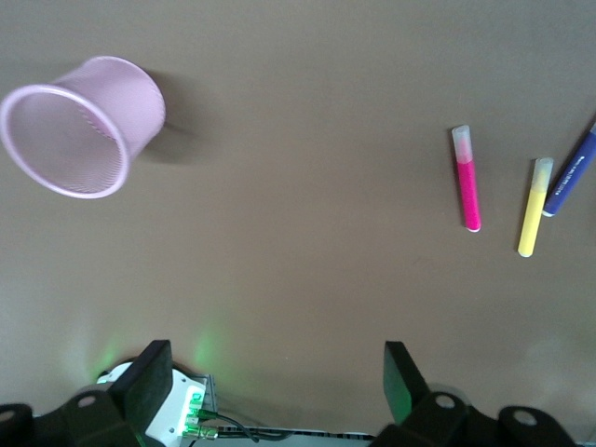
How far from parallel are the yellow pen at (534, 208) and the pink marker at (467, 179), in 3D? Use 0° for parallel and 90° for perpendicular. 9°
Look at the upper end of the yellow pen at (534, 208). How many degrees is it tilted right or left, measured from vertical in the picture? Right by 12°
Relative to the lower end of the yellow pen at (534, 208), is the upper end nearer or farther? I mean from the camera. Nearer
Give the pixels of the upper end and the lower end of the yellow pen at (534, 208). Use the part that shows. (545, 157) and (524, 256)
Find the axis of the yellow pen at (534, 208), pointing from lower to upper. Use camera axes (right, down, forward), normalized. x=-0.20, y=-0.80, z=-0.57
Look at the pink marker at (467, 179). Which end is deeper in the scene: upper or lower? Lower
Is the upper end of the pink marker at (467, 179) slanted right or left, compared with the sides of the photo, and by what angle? Left by 7°
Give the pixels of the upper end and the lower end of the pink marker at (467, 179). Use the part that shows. (460, 126) and (473, 231)
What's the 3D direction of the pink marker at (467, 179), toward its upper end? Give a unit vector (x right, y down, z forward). x=-0.36, y=-0.76, z=-0.53
